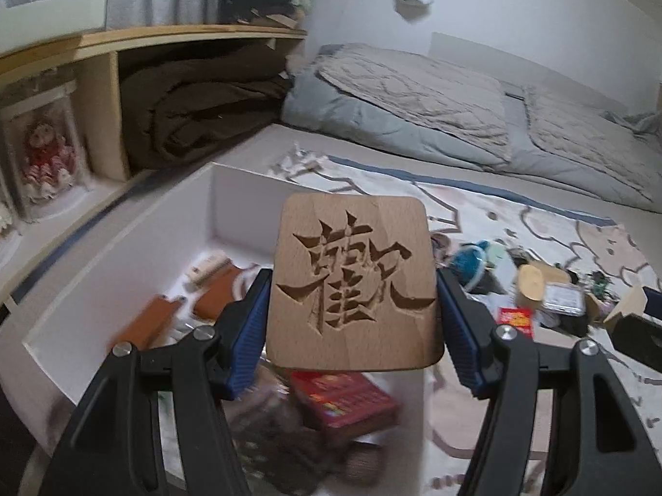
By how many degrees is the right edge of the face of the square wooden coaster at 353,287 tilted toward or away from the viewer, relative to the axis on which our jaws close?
2 degrees away.
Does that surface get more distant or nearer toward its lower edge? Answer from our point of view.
Nearer.
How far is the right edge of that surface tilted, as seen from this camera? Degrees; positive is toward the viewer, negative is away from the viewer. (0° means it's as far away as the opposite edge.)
-4
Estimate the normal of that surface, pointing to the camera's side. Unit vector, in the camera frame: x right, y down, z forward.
[-0.01, -0.45, -0.89]
